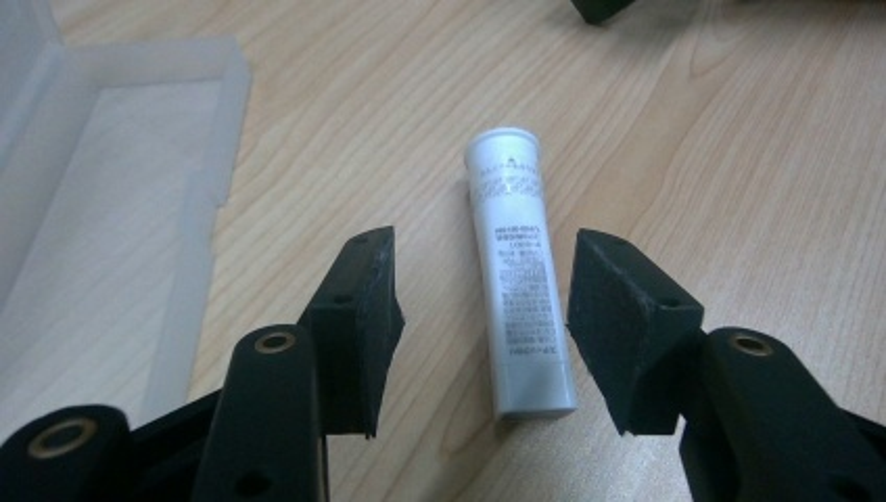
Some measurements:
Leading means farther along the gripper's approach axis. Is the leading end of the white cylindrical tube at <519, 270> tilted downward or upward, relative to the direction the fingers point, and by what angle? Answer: 46° upward
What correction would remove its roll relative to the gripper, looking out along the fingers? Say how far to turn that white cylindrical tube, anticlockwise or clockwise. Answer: turn it 4° clockwise
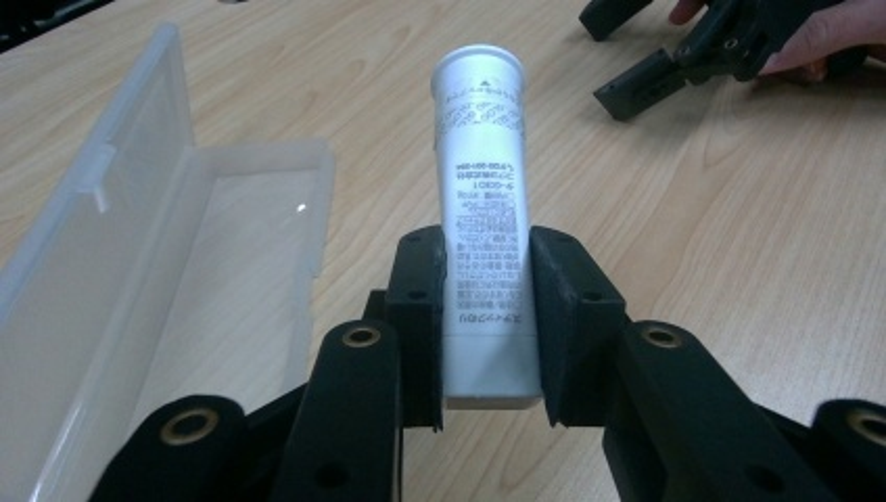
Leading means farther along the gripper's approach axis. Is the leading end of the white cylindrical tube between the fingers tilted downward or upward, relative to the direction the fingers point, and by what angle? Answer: 52° upward
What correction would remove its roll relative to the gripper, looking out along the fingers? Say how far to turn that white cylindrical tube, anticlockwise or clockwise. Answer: turn it 2° clockwise
